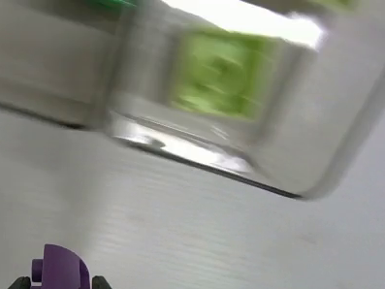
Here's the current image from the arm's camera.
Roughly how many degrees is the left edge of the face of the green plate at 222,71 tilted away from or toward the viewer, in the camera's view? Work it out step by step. Normal (right, down, forward): (0.12, 0.18, -0.98)
Result: 10 degrees toward the viewer
